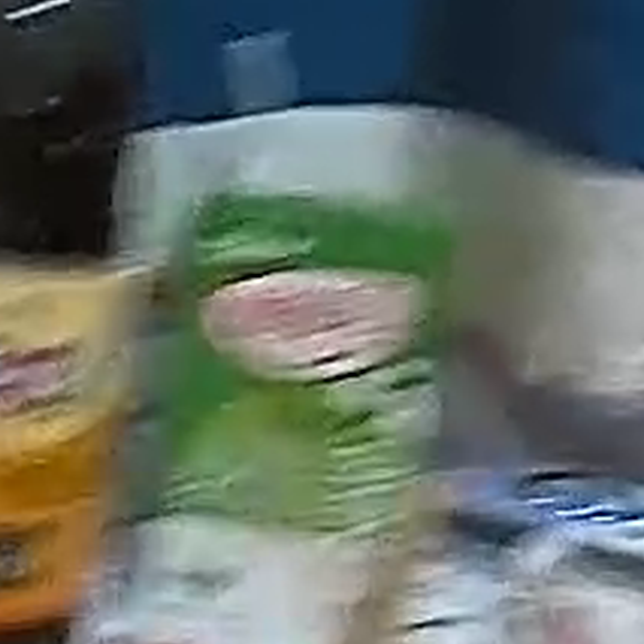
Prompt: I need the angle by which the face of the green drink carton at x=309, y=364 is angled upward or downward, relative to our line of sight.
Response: Downward by 13 degrees.

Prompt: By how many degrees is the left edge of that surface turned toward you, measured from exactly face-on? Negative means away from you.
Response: -2

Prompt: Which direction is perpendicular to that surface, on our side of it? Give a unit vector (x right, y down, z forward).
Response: x=-0.03, y=0.20, z=-0.98

